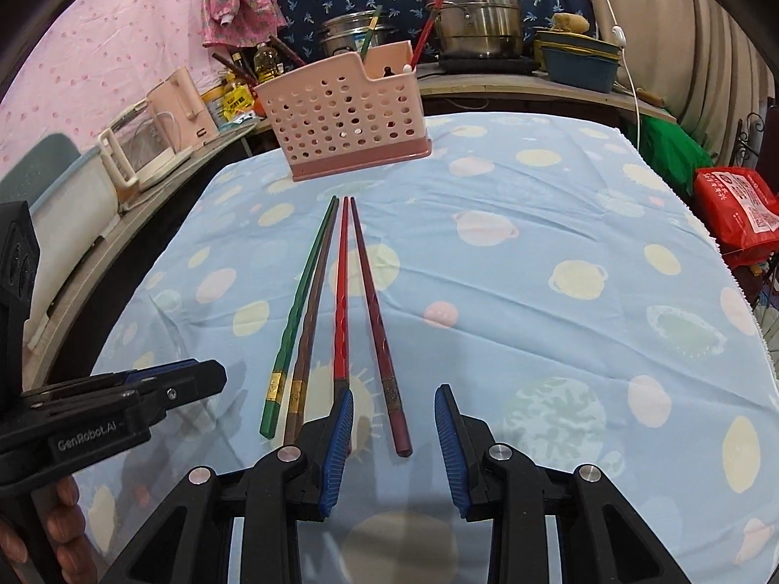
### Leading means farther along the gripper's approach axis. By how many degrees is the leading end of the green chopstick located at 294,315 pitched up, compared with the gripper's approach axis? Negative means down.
37

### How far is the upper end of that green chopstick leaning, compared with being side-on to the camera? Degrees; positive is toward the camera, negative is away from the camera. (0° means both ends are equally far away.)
-43

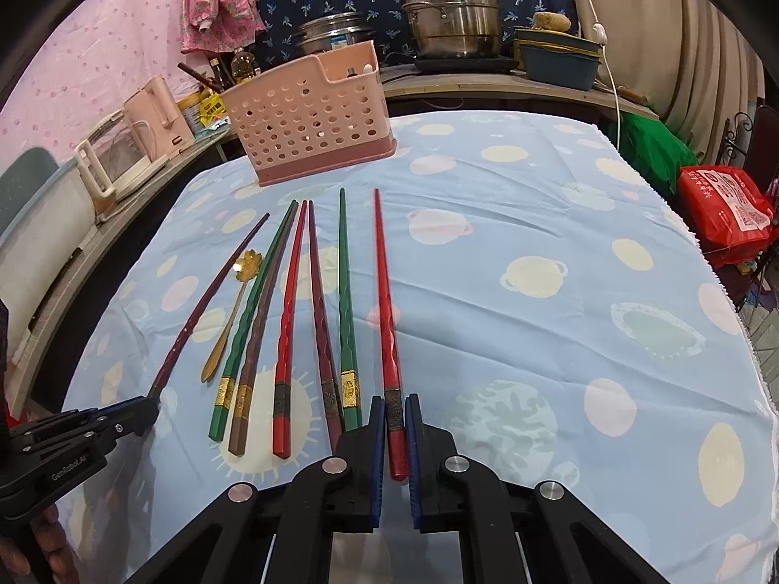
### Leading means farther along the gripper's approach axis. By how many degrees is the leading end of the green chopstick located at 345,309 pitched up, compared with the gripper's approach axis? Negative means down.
37

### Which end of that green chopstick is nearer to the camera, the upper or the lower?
the lower end

